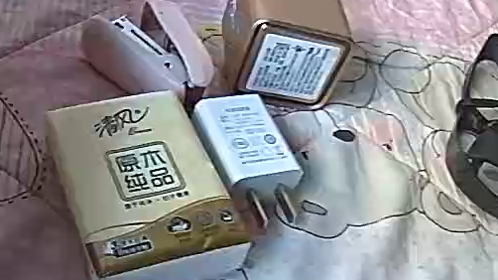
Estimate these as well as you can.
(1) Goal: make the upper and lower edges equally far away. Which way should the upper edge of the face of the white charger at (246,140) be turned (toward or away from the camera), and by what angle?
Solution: turn it toward the camera by 42 degrees
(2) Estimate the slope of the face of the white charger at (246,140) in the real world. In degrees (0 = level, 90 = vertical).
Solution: 2 degrees
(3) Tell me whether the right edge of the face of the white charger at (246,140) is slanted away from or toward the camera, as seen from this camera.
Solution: away from the camera
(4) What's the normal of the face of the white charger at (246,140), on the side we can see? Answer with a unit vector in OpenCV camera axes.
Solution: x=0.24, y=-0.65, z=-0.72
